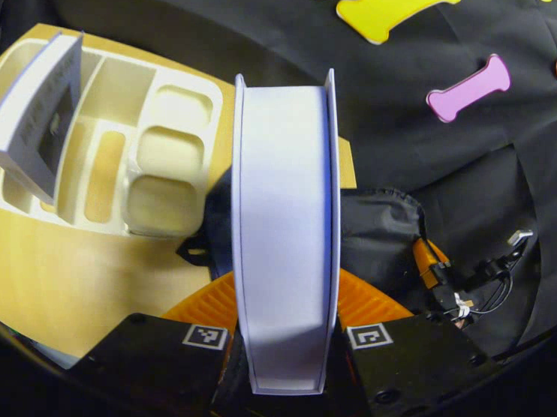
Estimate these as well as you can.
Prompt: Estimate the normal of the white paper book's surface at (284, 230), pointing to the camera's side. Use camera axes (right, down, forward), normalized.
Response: [0.00, 0.05, -1.00]

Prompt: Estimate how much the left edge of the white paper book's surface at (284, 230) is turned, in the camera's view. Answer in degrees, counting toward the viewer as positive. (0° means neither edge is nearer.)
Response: 1

